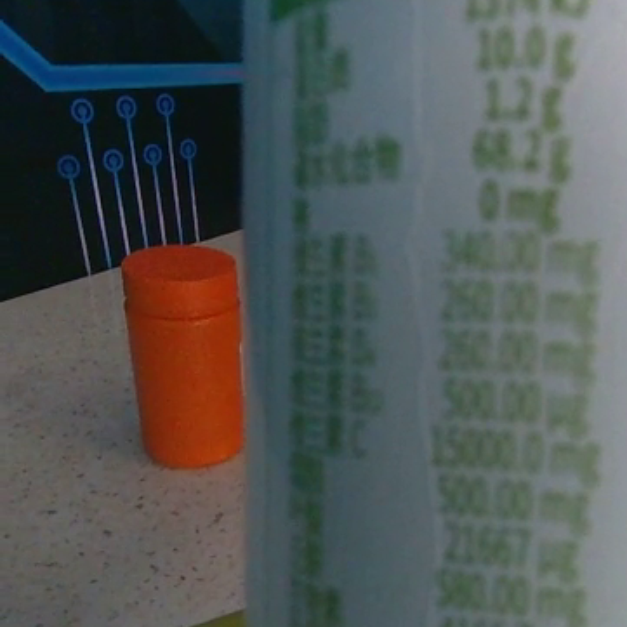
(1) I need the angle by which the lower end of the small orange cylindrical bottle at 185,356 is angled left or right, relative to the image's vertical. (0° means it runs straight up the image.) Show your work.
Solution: Ends: lower 190,467; upper 180,245
Result: right by 3°
